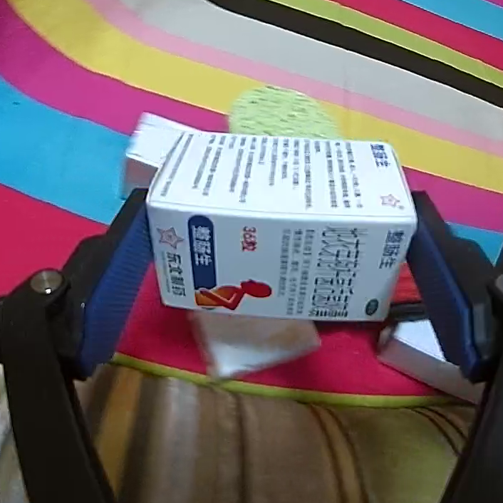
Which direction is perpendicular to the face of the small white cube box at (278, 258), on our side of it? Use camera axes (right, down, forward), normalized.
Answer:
x=-0.10, y=0.67, z=-0.74
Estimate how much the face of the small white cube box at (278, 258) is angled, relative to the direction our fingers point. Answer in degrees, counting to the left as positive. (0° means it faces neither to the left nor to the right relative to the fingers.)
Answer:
3
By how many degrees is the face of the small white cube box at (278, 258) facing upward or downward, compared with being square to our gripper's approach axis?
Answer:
down by 5 deg
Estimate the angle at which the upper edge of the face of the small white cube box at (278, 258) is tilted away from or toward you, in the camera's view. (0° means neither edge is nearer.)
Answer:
toward by 43 deg
